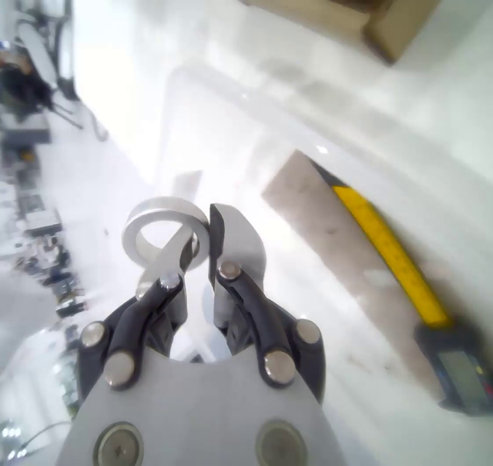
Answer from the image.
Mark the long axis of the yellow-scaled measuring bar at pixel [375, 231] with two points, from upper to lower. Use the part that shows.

[316, 157] and [443, 327]

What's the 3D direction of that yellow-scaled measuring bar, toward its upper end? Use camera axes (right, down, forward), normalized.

[-0.53, -0.84, 0.12]

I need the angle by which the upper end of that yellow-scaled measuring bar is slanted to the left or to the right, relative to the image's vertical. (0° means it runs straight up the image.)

Left by 37 degrees.

